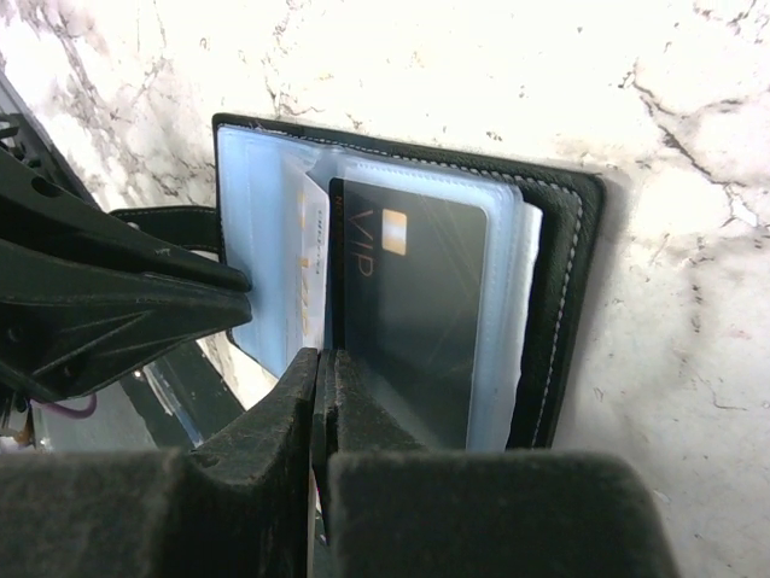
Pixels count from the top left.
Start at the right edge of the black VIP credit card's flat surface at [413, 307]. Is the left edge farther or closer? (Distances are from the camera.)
farther
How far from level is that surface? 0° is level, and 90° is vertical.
3°
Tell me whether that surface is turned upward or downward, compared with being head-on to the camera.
down
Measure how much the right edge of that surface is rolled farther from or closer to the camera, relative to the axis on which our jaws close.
51° closer
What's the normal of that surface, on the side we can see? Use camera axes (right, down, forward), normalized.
x=-0.72, y=0.23, z=-0.65
